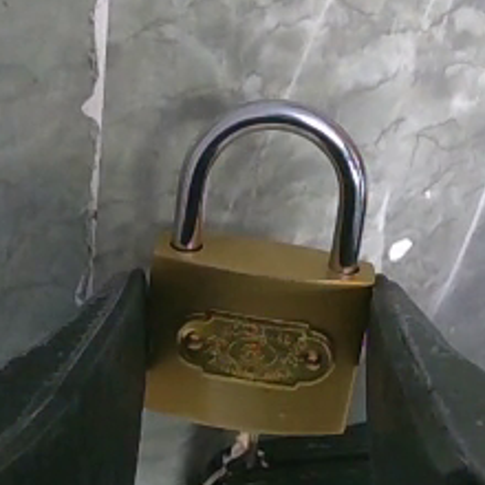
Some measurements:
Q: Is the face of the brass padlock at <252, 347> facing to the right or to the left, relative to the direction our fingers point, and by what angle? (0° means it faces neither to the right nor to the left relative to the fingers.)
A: 2° left
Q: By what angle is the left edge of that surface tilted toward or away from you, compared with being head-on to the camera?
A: 6° away
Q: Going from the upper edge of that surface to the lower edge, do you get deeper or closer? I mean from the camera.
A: Deeper
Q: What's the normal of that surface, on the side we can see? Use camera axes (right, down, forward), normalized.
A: (-0.09, 0.46, -0.88)
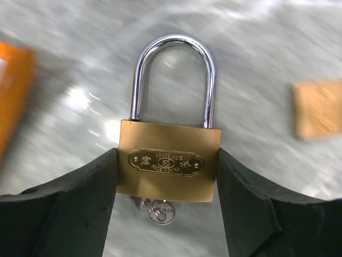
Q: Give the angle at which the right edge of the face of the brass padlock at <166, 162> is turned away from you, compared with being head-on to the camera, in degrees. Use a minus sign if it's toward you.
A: -3
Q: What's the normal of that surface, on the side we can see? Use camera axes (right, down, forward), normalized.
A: (-0.03, 0.05, -1.00)
